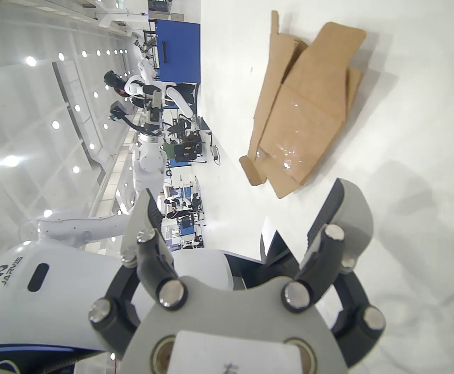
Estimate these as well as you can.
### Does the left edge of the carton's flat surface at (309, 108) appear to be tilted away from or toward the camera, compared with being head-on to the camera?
Away from the camera.

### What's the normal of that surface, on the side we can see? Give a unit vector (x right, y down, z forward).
x=-0.89, y=0.27, z=-0.37

